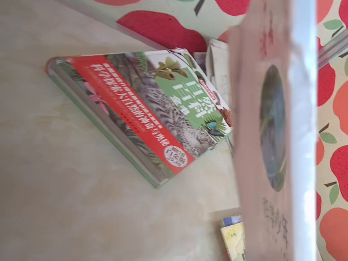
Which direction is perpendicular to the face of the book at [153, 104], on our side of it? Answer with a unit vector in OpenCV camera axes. x=0.51, y=-0.52, z=-0.69
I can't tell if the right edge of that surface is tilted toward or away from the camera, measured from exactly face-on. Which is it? away from the camera
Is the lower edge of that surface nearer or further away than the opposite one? nearer
